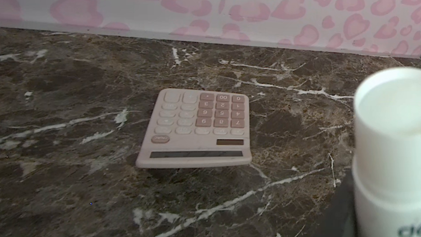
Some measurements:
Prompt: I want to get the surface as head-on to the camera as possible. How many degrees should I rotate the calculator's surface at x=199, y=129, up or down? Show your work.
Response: Normal (right, down, forward): x=0.15, y=-0.74, z=-0.66
Result: Turn it 47° down

